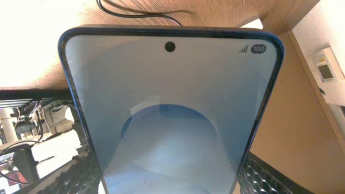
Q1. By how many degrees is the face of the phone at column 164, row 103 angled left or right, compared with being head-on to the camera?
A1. 3 degrees left

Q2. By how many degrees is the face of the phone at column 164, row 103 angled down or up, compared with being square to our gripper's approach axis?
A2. 3 degrees down

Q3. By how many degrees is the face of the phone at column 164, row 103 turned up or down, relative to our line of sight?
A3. 31 degrees down

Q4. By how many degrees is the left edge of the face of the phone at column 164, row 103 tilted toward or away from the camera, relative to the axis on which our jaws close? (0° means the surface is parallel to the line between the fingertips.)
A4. 0 degrees

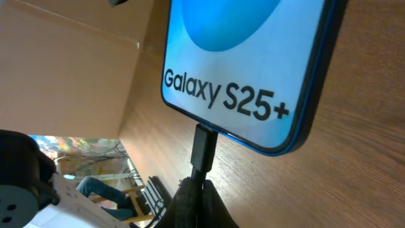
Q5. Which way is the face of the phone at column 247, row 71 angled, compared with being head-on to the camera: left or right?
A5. Left

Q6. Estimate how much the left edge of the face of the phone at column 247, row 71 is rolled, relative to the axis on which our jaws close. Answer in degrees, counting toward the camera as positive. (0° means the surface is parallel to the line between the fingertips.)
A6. -48

